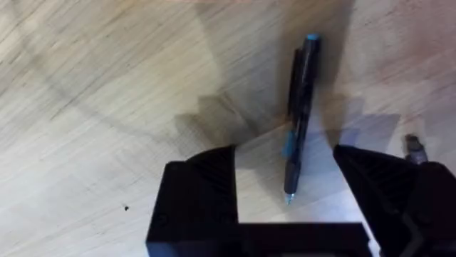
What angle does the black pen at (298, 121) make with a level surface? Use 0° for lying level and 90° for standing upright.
1°
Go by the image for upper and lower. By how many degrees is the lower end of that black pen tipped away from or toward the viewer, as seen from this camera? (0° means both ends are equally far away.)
Away from the viewer by 33°
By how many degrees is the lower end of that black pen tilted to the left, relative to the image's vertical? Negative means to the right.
6
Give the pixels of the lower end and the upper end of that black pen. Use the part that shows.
(289, 204) and (307, 34)
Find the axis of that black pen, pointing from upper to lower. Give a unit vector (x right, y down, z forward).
[0.05, 0.85, 0.52]
